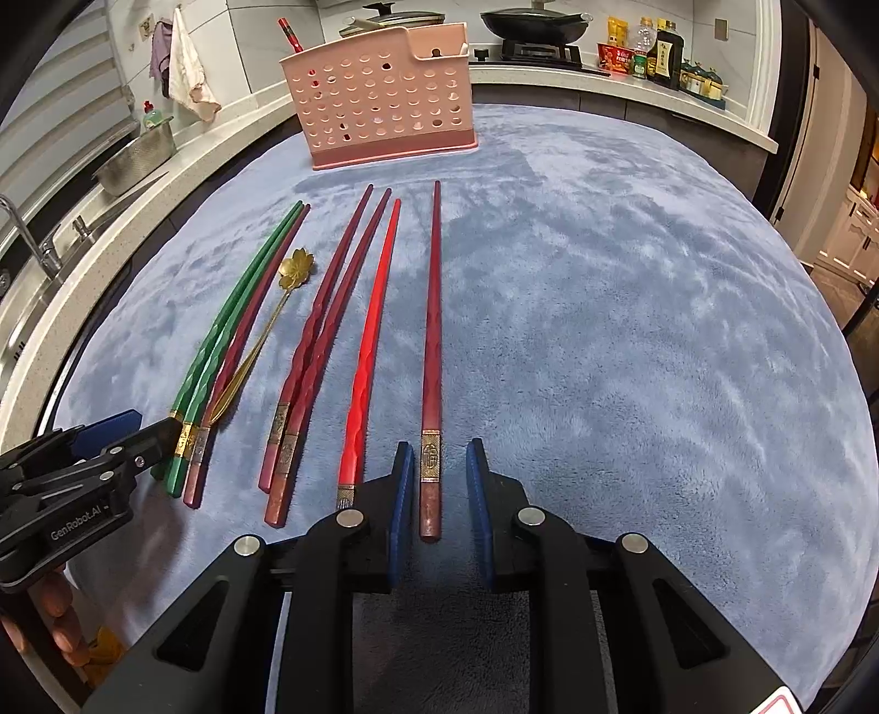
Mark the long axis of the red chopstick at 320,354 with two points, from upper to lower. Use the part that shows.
390,189 and 273,526
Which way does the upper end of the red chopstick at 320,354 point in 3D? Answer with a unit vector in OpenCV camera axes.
(0.10, -0.82, 0.57)
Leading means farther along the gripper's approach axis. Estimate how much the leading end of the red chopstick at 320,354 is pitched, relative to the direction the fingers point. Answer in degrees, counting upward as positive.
42
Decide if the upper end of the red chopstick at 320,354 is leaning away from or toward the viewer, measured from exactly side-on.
Away from the viewer.
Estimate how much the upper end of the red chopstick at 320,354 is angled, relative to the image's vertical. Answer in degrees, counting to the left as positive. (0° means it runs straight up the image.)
-19
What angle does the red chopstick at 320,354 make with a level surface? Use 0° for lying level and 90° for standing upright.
0 deg.
